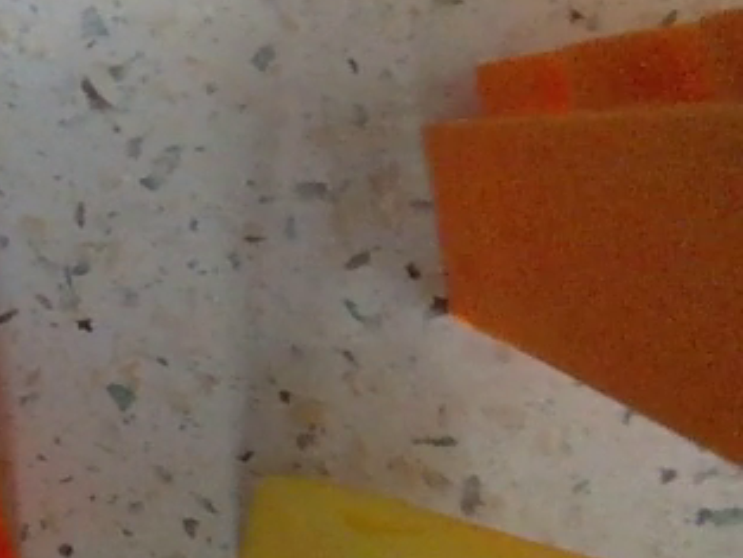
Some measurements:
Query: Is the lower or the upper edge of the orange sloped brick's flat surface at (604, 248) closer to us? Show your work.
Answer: Normal (right, down, forward): [-0.96, 0.12, -0.23]
Result: upper
